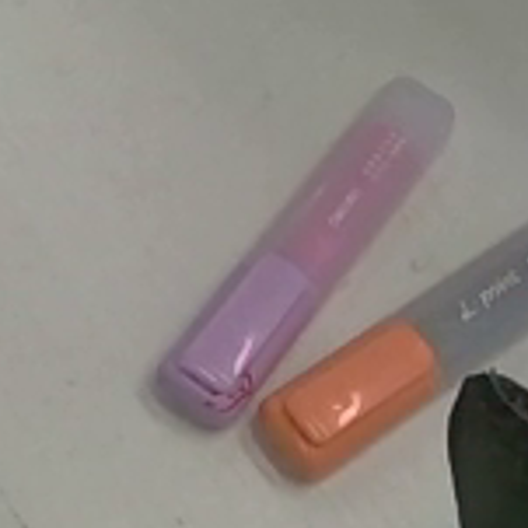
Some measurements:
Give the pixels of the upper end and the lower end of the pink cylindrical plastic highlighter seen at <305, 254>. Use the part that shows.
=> <431, 91> and <181, 415>
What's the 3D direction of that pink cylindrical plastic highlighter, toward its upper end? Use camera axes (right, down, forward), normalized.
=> [0.53, -0.67, 0.52]
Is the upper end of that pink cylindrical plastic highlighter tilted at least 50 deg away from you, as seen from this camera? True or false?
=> false
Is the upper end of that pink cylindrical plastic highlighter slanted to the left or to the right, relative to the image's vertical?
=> to the right
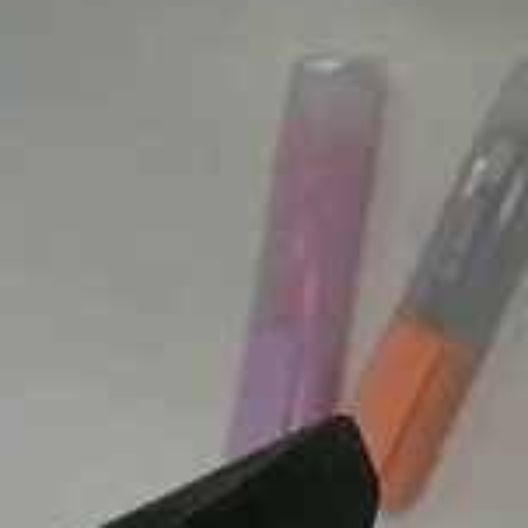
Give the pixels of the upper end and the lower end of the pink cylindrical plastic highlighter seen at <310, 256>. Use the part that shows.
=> <342, 55> and <278, 459>
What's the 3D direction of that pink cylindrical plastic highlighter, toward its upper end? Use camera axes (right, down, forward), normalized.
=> [0.15, -0.97, 0.18]
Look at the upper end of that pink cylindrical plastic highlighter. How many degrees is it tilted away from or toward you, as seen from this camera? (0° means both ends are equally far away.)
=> 11 deg away from me
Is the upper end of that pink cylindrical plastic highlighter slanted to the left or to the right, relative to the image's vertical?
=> to the right
